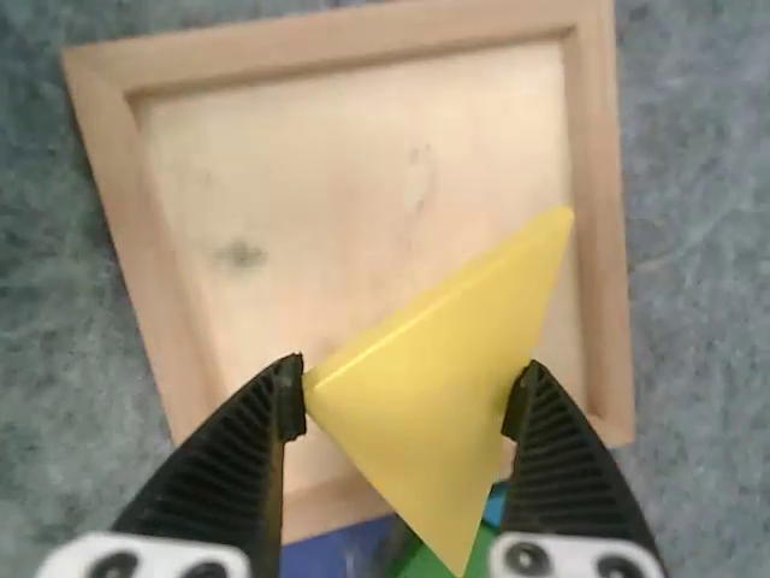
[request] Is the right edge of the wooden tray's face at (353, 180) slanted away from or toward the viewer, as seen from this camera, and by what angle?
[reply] 10 degrees away
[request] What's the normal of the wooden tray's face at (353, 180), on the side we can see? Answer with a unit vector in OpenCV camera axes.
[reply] [0.23, 0.23, -0.95]
